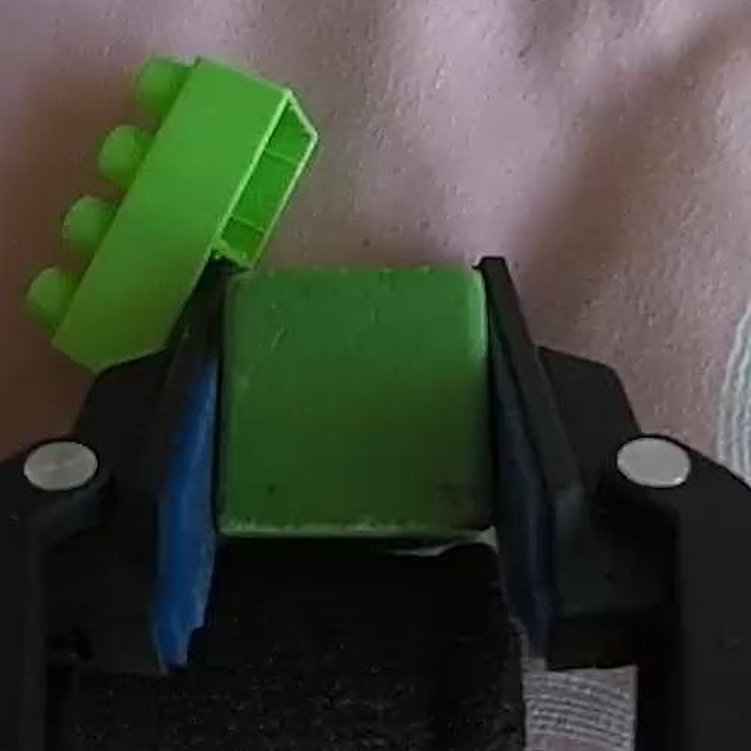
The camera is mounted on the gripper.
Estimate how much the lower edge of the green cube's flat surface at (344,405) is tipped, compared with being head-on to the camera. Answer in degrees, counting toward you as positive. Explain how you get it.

Normal (right, down, forward): x=0.01, y=-0.25, z=-0.97
Result: 12

